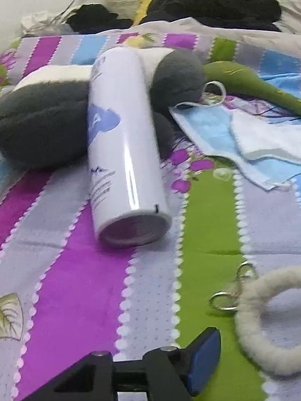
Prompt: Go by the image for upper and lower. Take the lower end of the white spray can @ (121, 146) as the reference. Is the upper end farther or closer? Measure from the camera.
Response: Farther.

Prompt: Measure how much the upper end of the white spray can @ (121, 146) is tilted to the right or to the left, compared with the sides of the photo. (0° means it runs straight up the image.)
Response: Left by 7 degrees.

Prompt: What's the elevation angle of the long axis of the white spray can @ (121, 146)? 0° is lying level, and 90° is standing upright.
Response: 26 degrees.

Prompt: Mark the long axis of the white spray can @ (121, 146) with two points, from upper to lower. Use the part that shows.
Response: (115, 47) and (138, 245)

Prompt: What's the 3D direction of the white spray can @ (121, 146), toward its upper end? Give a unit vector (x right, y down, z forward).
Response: (-0.20, -0.85, 0.49)

